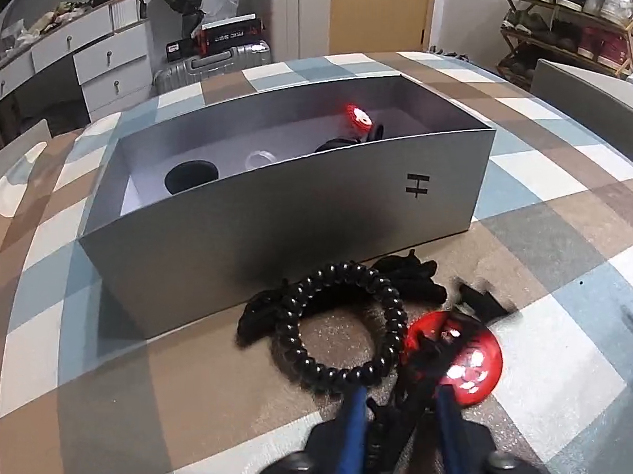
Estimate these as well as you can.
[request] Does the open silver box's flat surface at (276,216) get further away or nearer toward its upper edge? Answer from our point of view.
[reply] nearer
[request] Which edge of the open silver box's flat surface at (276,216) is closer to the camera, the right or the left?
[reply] the left edge
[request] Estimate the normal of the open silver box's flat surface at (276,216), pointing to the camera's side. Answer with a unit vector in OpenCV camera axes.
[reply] (0.32, 0.60, -0.73)
